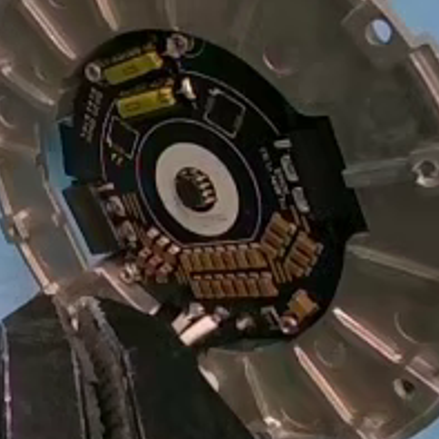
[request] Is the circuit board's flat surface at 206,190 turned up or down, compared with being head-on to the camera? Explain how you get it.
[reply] Normal (right, down, forward): [-0.58, 0.42, -0.70]
Result: Down
